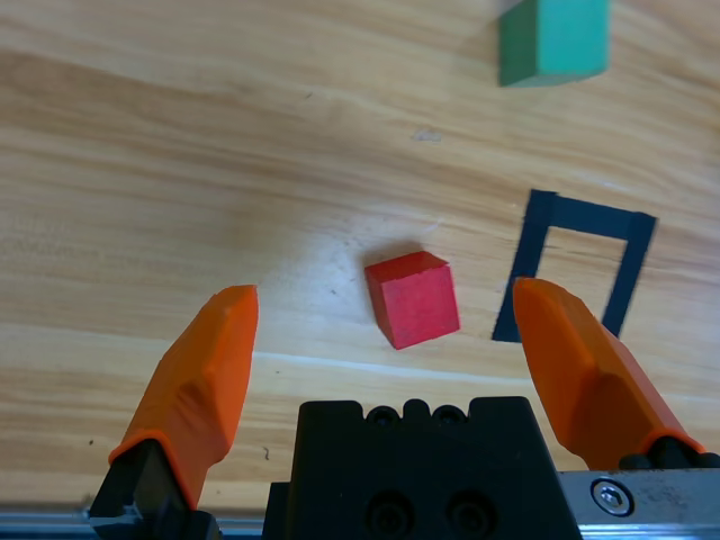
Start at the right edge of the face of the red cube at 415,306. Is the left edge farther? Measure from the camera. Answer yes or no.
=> No
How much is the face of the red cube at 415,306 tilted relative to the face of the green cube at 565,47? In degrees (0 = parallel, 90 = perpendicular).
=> 0°
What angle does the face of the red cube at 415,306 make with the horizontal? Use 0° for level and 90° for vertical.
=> 1°
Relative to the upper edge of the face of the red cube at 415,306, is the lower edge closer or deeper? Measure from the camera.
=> Deeper
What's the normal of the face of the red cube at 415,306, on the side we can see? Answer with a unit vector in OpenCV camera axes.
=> [0.19, 0.22, -0.96]
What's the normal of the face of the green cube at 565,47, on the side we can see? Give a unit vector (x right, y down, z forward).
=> [0.18, 0.22, -0.96]
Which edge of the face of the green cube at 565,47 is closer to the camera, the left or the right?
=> The left edge
